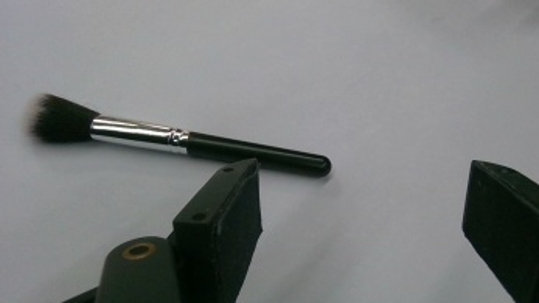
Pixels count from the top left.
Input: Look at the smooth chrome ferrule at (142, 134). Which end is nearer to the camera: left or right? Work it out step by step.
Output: Ends: right (187, 142); left (90, 126)
Axis, left to right (right, down, forward): [0.98, 0.15, -0.08]
Result: right
